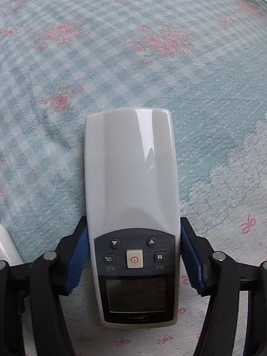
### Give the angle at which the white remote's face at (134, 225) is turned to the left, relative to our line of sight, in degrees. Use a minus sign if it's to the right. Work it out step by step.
Normal (right, down, forward): x=-0.03, y=-0.10, z=-0.99
Result: 2

